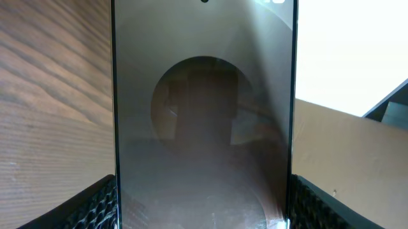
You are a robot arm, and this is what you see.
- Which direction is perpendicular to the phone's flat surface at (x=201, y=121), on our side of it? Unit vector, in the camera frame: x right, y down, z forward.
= (0.05, 0.15, -0.99)
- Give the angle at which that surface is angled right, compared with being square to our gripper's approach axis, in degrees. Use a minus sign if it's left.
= 4
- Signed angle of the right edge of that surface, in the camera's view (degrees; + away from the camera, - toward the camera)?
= 2
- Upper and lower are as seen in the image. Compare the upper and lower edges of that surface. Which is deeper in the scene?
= lower
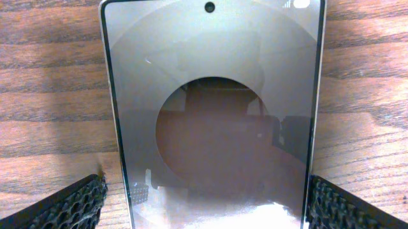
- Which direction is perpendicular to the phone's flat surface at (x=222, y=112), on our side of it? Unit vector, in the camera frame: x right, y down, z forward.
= (-0.01, 0.25, -0.97)
